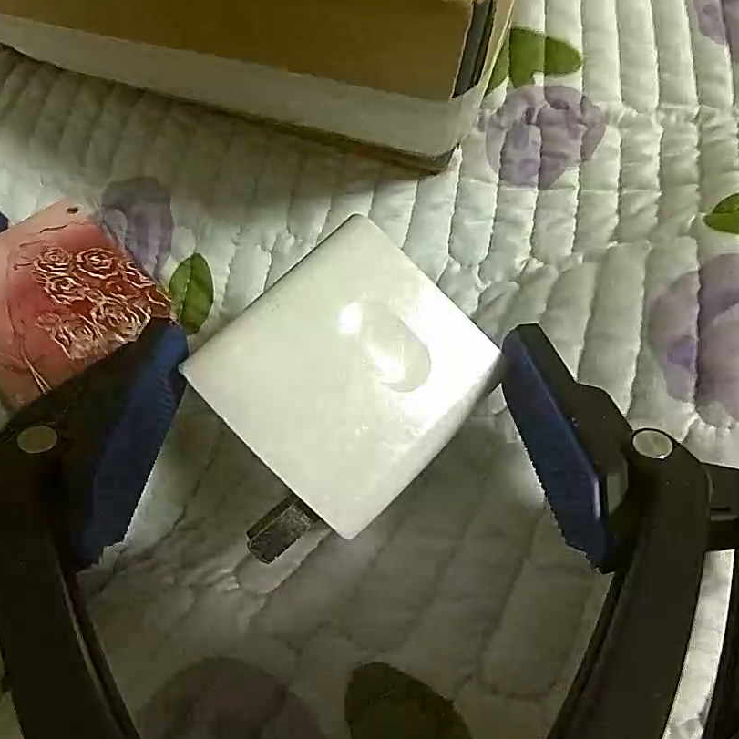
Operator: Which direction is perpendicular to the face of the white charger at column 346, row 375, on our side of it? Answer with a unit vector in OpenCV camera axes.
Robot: [0.16, -0.08, -0.98]
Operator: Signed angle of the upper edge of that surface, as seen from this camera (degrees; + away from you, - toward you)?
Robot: 4
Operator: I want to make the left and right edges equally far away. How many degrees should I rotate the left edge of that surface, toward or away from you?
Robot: turn it 7 degrees away from me
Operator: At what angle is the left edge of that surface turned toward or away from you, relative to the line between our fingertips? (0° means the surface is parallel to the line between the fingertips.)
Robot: 7 degrees toward me
